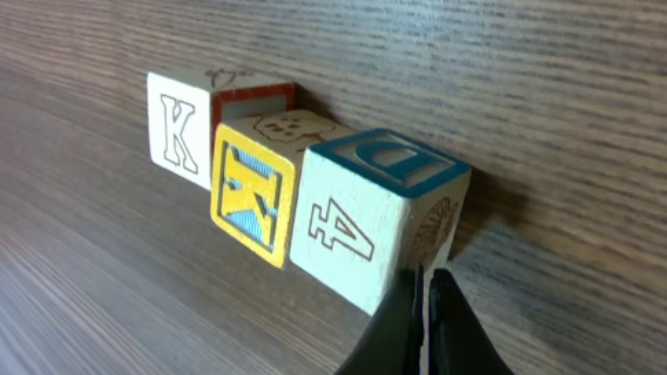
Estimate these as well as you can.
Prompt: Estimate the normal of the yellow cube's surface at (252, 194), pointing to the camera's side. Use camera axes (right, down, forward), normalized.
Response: [-0.66, 0.24, -0.71]

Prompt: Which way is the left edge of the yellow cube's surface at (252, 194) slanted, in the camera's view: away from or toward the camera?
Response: Away.

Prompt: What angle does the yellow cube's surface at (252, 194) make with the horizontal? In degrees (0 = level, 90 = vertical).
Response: 1 deg.

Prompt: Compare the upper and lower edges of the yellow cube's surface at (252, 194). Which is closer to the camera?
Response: Upper.

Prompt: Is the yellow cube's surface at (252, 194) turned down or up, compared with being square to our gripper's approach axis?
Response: Up.

